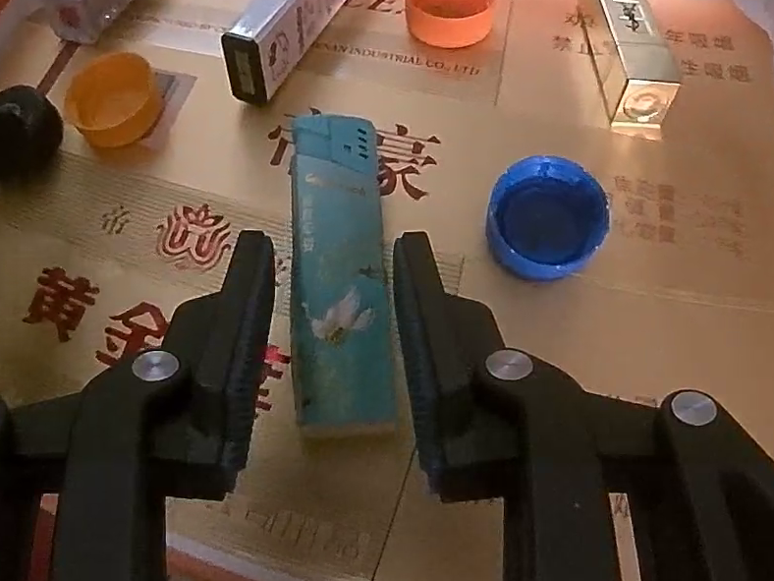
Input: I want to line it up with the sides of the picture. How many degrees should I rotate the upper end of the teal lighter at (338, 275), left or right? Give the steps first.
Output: Ends: upper (335, 114); lower (342, 435)
Result: Turn it right by 1°.
